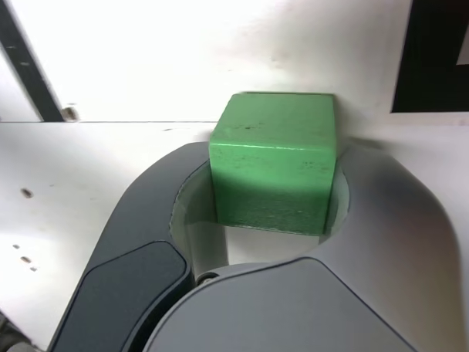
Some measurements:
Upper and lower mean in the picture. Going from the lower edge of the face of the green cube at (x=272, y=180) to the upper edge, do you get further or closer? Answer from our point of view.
closer
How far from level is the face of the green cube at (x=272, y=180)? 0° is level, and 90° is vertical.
6 degrees
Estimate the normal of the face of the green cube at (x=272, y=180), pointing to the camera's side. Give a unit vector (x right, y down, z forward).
[-0.21, 0.52, -0.83]
